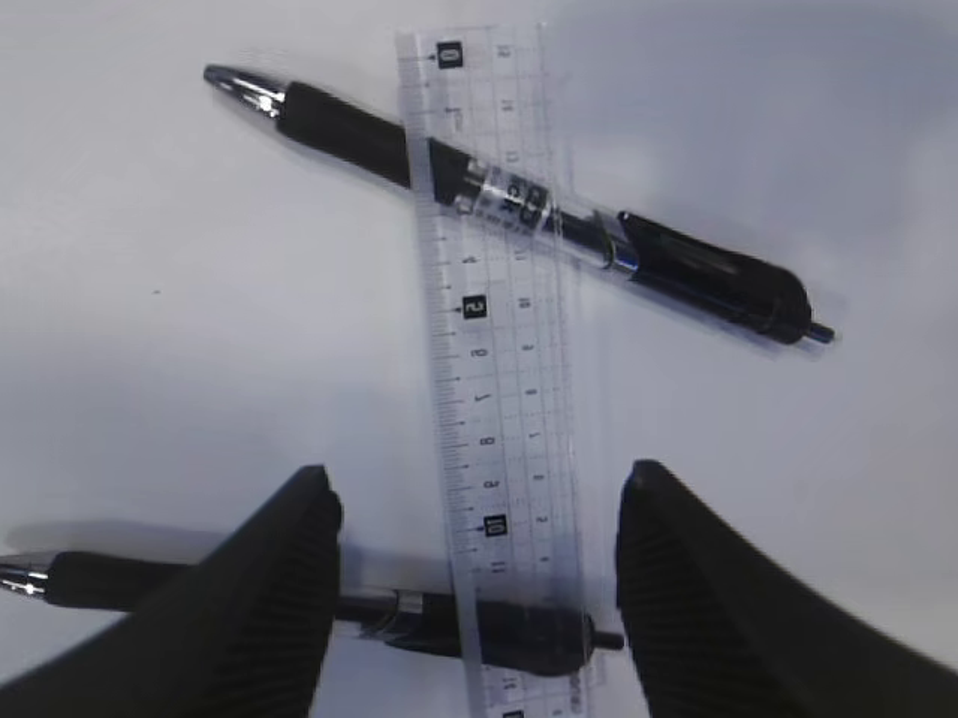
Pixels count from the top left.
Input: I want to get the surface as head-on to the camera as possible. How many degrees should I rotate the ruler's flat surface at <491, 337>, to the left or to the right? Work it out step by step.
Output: Normal (right, down, forward): [0.11, 0.23, -0.97]
Result: Turn it 7 deg to the left
